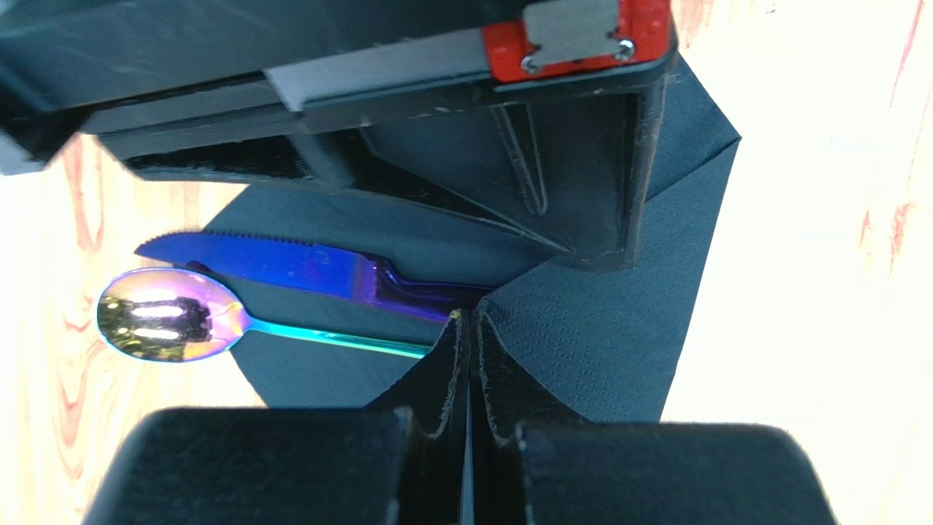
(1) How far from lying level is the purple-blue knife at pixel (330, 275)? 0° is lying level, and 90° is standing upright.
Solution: 0 deg.
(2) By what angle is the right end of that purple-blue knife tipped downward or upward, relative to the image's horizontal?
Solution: Downward by 13 deg.
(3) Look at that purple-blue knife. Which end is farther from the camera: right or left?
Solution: The left end.
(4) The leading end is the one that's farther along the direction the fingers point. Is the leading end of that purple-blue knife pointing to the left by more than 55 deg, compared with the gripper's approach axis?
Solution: Yes.
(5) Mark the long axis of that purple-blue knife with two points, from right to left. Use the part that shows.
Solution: (488, 311) and (139, 233)
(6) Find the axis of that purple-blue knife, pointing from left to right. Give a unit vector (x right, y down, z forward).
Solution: (0.95, 0.19, -0.24)
